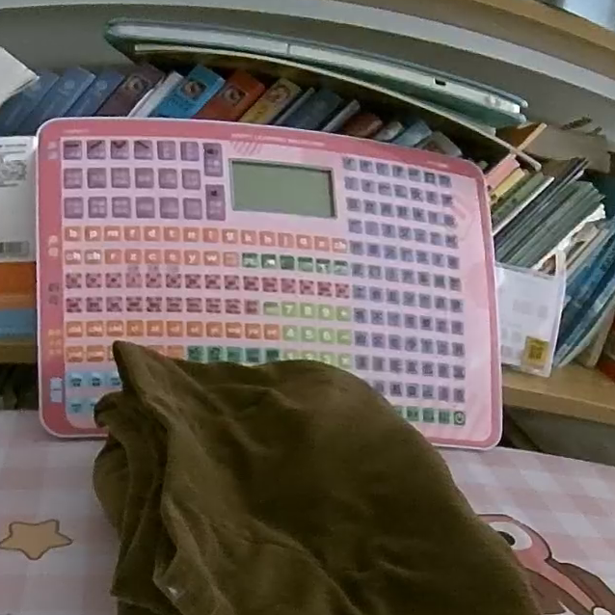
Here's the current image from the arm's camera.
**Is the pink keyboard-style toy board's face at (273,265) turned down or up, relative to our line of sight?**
up

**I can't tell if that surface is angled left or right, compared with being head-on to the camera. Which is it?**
right

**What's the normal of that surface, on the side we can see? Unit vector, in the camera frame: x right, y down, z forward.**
[0.31, -0.19, -0.93]

